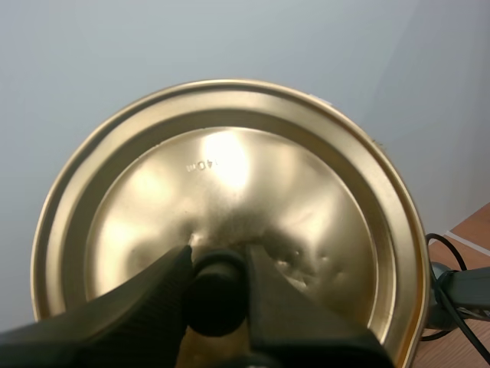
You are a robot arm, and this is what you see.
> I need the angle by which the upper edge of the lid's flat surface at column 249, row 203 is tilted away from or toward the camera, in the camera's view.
toward by 4 deg
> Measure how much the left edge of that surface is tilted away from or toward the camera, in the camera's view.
away by 2 deg
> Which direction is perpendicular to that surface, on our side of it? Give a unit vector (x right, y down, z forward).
x=-0.05, y=0.00, z=-1.00
